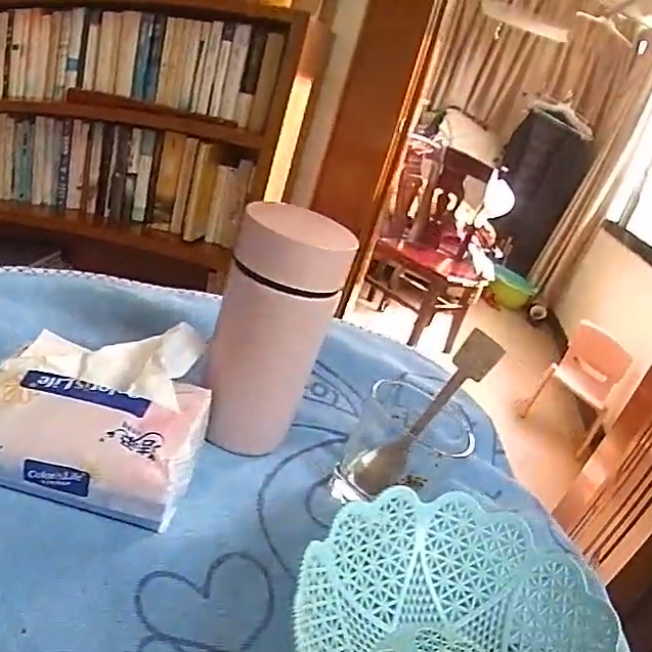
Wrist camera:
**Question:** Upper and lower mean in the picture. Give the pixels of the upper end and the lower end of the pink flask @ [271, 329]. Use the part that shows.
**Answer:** [299, 206] and [241, 454]

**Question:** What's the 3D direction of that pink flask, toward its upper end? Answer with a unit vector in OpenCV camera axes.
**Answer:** x=0.27, y=-0.84, z=-0.48

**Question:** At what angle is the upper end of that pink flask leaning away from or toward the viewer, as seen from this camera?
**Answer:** Toward by 32°.

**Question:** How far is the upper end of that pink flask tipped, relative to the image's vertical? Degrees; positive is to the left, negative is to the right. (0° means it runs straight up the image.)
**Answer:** -13

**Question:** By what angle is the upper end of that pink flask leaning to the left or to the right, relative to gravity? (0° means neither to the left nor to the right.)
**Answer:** Left by 4°.

